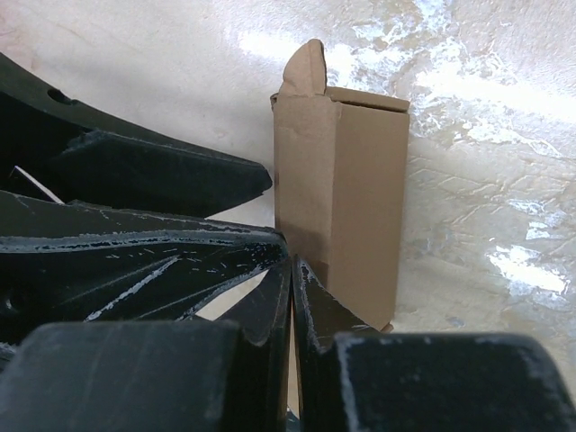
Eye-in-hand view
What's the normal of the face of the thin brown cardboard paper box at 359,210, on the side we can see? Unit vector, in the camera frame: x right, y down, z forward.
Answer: [0.75, 0.18, -0.64]
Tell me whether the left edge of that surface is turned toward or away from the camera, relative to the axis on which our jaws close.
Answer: toward
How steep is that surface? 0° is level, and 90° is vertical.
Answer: 69 deg
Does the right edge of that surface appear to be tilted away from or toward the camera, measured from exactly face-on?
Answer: away
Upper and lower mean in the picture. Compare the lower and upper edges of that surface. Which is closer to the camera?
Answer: upper
